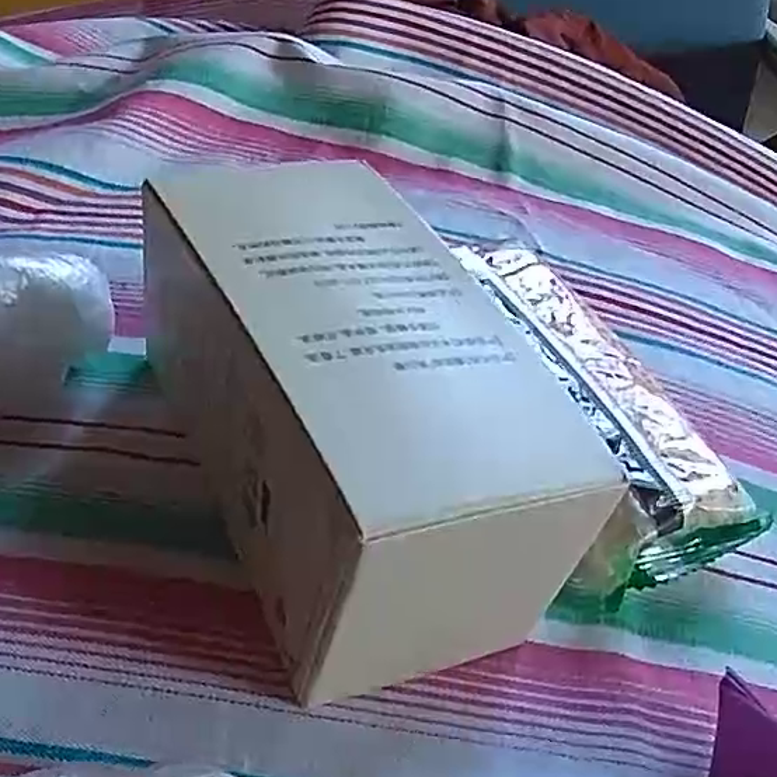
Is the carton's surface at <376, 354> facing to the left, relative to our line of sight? Nope.
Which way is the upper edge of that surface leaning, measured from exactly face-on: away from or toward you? Away from me.
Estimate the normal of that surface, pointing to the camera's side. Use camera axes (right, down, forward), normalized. x=0.24, y=-0.72, z=-0.65
